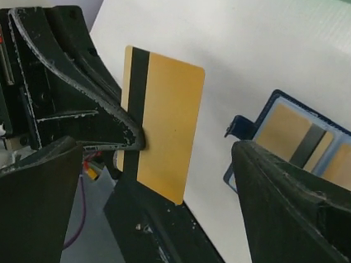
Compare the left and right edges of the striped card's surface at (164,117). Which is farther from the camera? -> left
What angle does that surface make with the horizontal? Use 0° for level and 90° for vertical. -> 26 deg
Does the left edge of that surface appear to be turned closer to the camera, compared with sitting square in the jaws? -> no
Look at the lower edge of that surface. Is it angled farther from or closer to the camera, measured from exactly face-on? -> farther
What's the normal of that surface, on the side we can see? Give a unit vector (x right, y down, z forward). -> x=-0.58, y=0.26, z=-0.77
